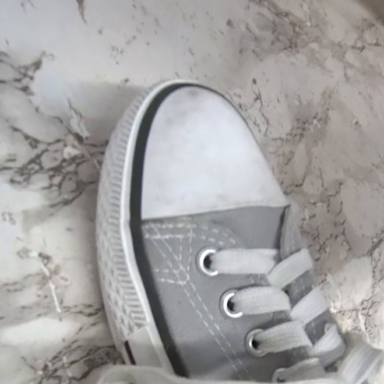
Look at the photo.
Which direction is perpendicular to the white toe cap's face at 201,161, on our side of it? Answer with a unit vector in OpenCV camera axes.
x=0.42, y=-0.50, z=-0.75
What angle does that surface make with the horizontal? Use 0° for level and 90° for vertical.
8°.
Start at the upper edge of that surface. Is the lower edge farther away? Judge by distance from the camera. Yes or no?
No.
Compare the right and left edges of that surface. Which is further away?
The right edge.
